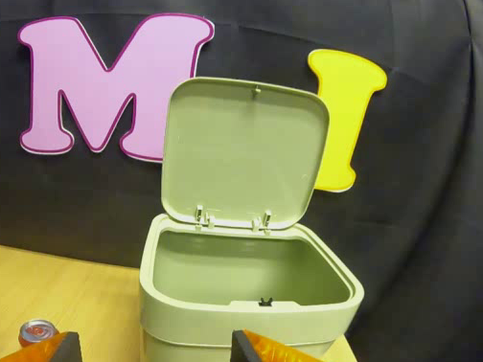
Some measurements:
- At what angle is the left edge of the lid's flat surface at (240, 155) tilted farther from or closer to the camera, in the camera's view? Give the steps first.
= Normal (right, down, forward): (0.17, 0.36, -0.92)
Result: 10° closer
